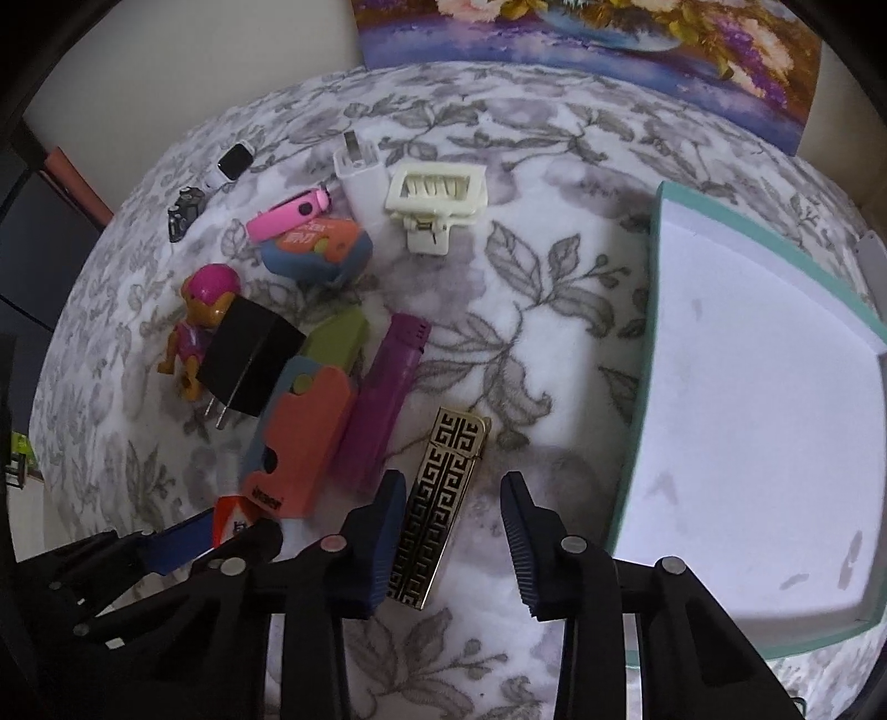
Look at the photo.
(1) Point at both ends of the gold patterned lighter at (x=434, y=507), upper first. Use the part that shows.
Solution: (x=465, y=409) and (x=402, y=604)
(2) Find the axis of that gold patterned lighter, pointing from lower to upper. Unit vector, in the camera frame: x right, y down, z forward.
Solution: x=0.30, y=-0.90, z=0.31
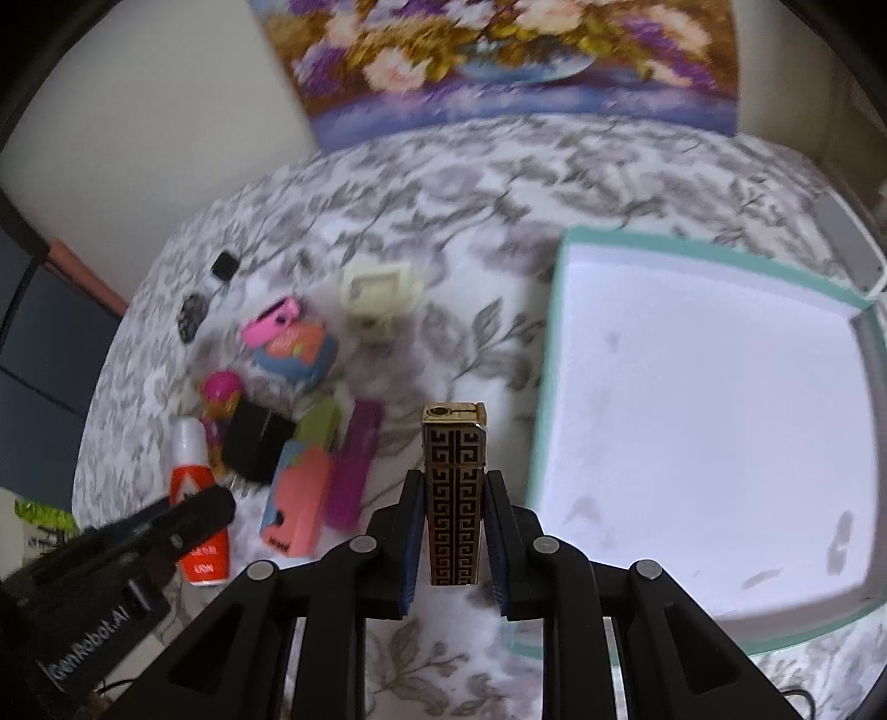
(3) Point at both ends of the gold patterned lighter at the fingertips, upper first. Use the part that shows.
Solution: (x=457, y=402) and (x=452, y=585)
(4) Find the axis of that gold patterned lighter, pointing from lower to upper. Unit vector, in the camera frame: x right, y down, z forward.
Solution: x=0.00, y=-0.96, z=-0.28
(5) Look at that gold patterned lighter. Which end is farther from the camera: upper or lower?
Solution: the lower end
